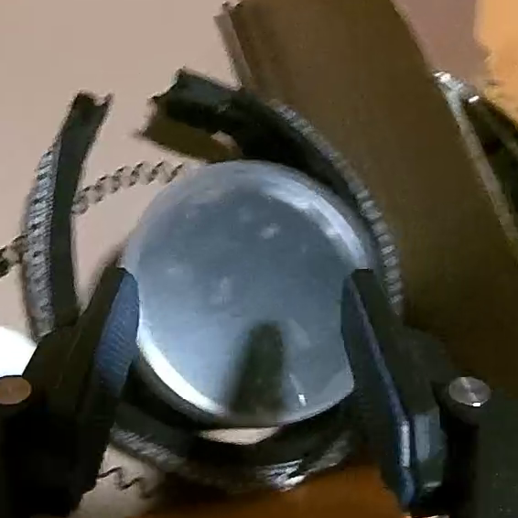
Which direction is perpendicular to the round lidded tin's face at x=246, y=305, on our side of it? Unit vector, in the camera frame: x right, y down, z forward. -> [0.36, -0.33, -0.87]
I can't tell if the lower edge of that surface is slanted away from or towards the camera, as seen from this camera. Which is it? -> Towards
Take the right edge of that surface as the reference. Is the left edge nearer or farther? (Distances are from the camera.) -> Nearer
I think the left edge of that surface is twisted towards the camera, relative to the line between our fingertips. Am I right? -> Yes
